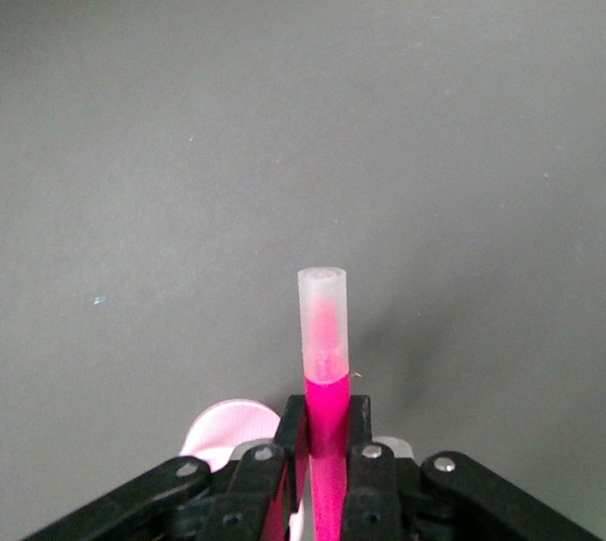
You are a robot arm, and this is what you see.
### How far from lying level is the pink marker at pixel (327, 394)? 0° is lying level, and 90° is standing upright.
12°

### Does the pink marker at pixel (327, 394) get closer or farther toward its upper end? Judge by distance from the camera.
closer

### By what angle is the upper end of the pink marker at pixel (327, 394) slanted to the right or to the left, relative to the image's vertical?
left by 1°

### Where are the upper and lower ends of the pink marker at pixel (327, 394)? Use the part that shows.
(324, 267) and (331, 540)

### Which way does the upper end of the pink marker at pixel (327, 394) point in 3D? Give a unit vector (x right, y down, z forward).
[-0.03, -0.98, -0.21]

